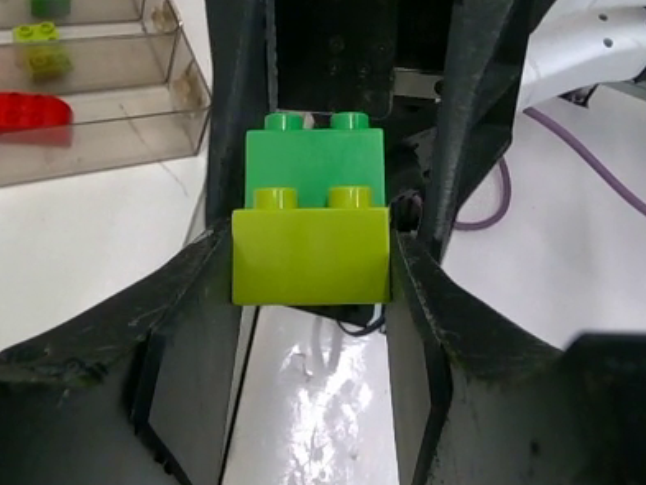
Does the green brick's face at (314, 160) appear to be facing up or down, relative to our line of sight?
up

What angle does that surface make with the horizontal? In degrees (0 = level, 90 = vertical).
33 degrees

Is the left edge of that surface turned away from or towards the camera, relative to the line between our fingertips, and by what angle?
towards by 1 degree

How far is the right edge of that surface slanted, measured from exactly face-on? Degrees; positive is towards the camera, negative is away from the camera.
1

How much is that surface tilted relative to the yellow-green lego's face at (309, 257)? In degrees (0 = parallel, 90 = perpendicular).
11 degrees

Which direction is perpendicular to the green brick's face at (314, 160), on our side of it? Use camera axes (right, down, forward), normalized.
[0.00, -0.08, -1.00]

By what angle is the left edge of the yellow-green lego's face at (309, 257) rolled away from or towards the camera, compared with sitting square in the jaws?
away by 2 degrees

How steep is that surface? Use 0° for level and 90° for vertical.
44 degrees

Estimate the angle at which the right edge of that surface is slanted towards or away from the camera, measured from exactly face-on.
towards by 4 degrees

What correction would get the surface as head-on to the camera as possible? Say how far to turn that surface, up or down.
turn it up by 8 degrees

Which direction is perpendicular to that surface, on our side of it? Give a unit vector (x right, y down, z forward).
[-0.06, 0.11, -0.99]

